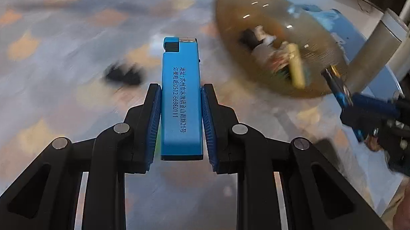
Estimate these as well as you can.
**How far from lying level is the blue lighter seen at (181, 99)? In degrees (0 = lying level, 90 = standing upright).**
14 deg

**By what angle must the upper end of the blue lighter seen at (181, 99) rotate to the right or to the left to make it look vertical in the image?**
turn it 1 deg right

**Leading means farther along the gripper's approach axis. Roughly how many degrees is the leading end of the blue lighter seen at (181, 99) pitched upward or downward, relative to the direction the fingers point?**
40 deg up

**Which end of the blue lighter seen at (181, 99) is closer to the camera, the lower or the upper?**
lower

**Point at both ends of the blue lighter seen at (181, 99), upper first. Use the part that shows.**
(180, 36) and (181, 160)

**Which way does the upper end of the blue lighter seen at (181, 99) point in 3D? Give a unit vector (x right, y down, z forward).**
[-0.06, -0.97, 0.22]

